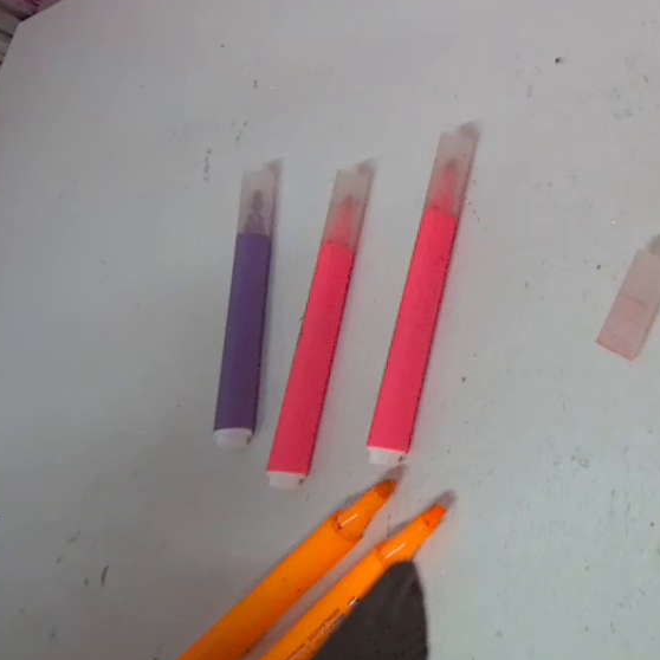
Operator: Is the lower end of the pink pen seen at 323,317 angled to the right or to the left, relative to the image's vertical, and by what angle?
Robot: 13 degrees left.
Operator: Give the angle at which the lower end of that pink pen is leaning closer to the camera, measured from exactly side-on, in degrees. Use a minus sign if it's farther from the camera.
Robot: 14
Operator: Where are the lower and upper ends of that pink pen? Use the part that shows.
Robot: 283,489 and 359,161
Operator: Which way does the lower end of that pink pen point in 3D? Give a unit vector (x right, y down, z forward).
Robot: [-0.18, 0.96, -0.22]
